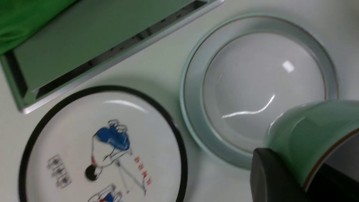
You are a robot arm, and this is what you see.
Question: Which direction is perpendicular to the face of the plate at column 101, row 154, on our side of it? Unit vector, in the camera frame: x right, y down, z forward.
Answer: [-0.02, -0.13, -0.99]

